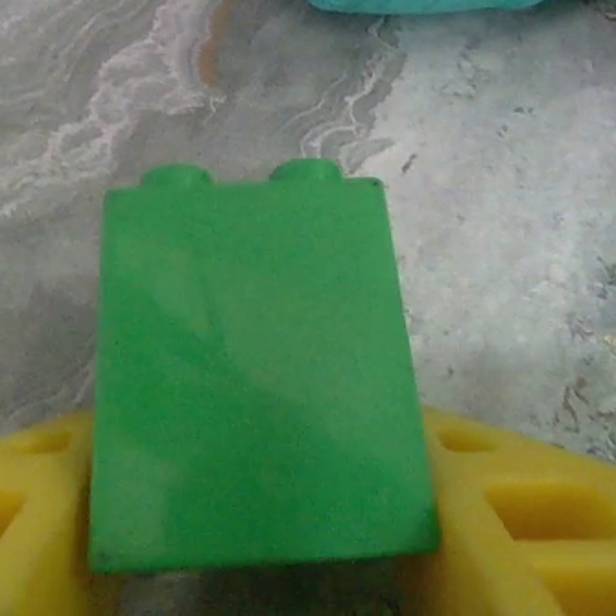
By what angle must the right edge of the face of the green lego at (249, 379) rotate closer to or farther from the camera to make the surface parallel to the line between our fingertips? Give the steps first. Normal (right, down, forward): x=0.10, y=-0.27, z=-0.96
Line between the fingertips: x=1.00, y=-0.01, z=0.07
Result: Turn it closer to the camera by 2°
